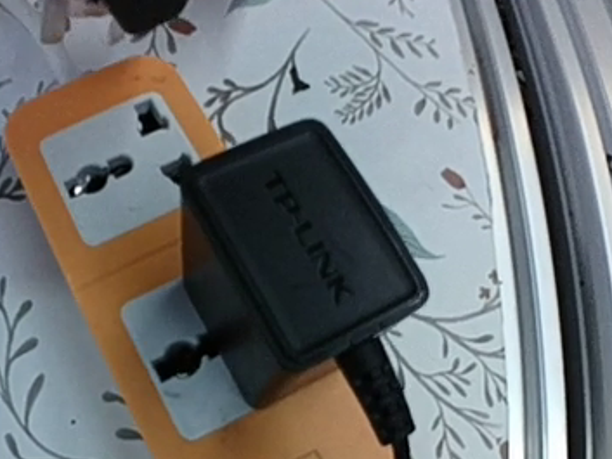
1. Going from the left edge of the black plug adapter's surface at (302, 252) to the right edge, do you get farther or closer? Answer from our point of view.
farther
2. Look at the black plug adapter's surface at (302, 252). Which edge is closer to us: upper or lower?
the lower edge
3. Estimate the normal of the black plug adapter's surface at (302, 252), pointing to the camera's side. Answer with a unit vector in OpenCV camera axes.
x=0.18, y=-0.39, z=-0.90
